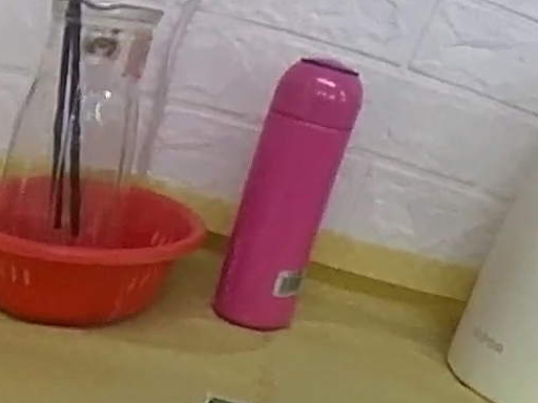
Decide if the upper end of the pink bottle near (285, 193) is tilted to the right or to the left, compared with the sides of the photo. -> To the right
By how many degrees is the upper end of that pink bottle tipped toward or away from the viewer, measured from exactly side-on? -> Toward the viewer by 10°
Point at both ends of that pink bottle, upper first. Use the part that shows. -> (332, 60) and (246, 328)
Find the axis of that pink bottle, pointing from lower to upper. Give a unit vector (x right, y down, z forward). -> [0.26, -0.95, -0.18]
